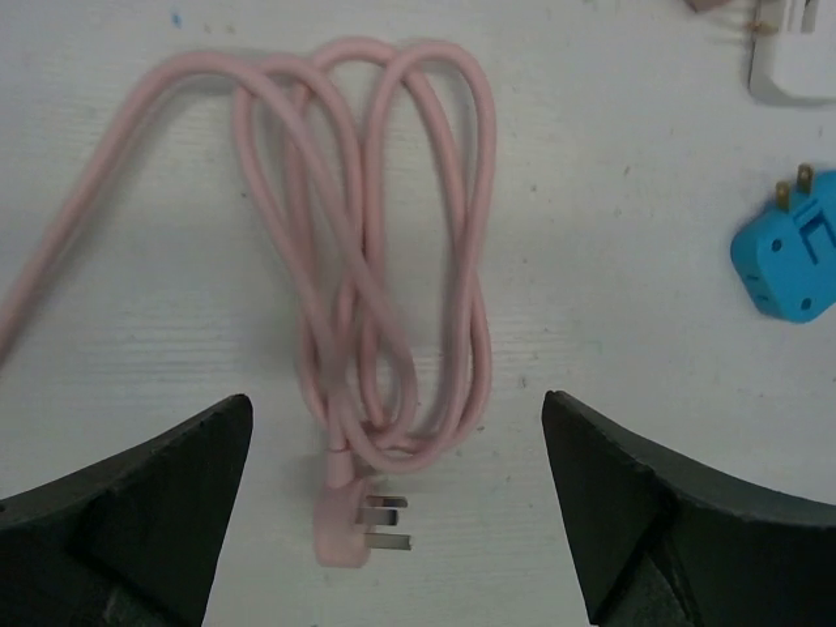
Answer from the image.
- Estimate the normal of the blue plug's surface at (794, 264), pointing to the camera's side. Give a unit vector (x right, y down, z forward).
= x=0.17, y=0.20, z=-0.97
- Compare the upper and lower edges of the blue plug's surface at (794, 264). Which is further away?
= Lower
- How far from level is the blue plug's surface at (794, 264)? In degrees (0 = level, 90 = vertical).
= 1°
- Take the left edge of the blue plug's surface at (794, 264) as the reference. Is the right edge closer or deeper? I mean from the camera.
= Deeper
